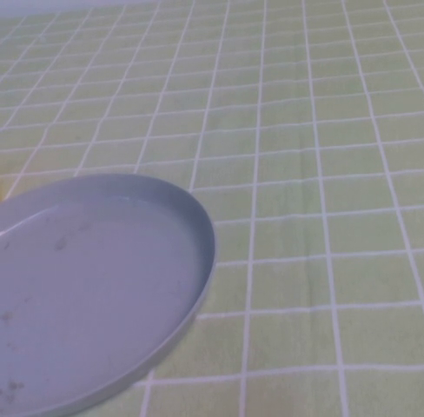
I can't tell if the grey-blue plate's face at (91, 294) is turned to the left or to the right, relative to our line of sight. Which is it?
To the left.

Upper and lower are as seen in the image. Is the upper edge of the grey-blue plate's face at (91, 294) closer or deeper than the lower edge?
Deeper.

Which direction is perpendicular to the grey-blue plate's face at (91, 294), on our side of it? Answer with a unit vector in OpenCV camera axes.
x=-0.16, y=-0.76, z=-0.63

